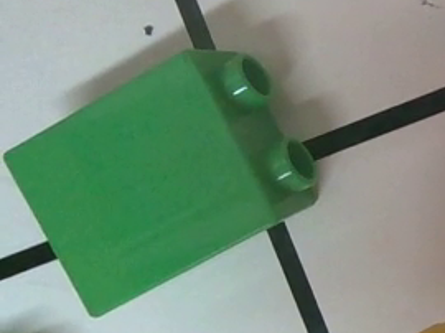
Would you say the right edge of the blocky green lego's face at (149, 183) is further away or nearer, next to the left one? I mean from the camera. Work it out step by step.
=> Normal (right, down, forward): (-0.51, 0.13, -0.85)
Result: nearer
